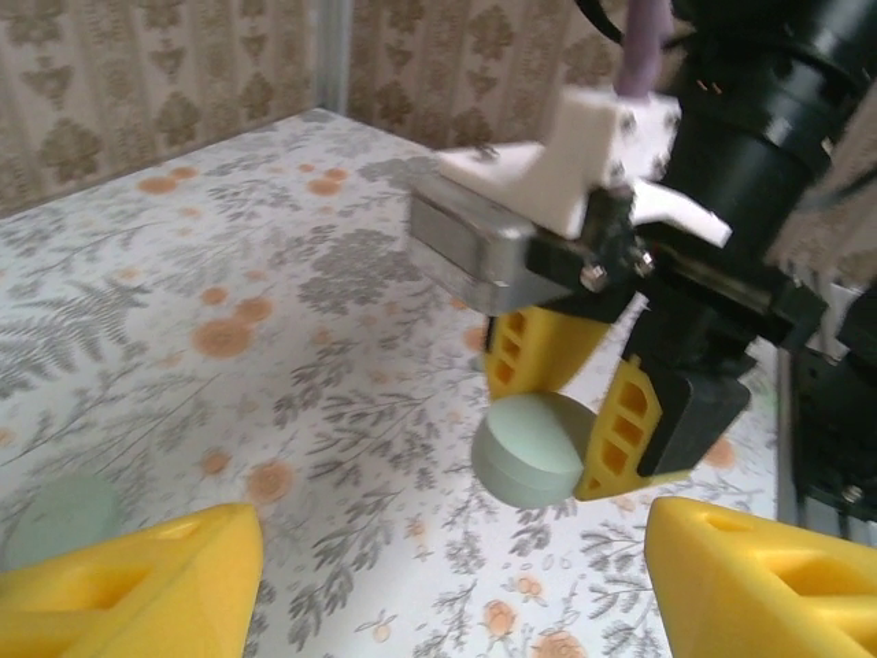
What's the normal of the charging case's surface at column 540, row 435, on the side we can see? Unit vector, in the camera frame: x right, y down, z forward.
x=0.25, y=-0.79, z=-0.56
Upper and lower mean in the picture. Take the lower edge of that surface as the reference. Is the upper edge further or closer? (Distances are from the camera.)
Further
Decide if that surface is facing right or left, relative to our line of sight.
Right
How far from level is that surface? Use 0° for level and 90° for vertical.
7°
